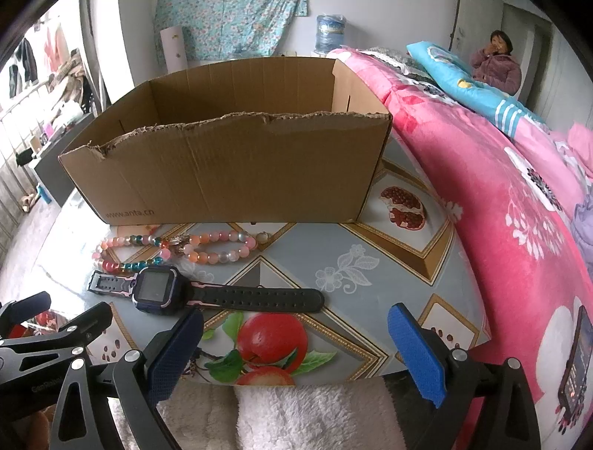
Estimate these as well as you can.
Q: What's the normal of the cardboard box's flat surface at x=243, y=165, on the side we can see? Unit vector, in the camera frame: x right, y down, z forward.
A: [0.04, 0.78, -0.62]
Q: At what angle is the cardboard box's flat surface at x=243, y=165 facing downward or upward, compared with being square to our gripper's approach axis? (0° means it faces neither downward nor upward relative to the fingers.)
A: Downward by 42 degrees.
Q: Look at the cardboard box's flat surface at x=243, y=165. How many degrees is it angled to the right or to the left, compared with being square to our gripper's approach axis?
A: To the right by 3 degrees.
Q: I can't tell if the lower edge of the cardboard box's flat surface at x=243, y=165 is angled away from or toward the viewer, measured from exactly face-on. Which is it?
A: Away from the viewer.
